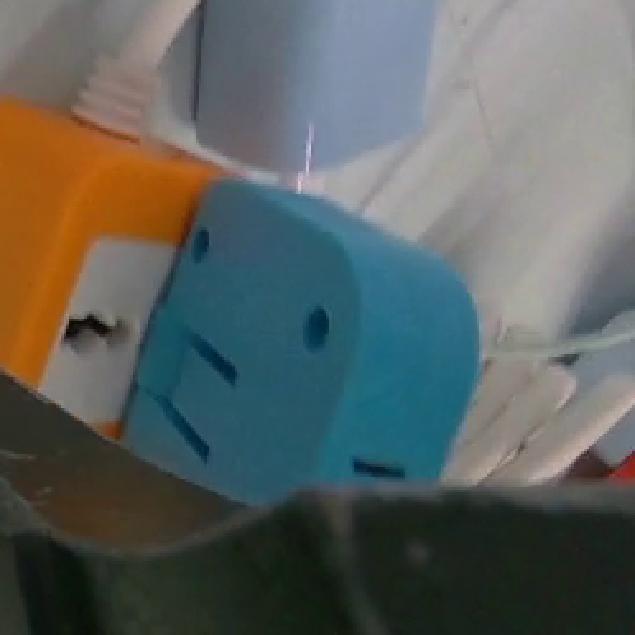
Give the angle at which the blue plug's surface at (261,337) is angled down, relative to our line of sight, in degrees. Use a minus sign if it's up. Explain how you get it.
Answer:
Normal (right, down, forward): [-0.72, -0.09, -0.69]
Result: -7
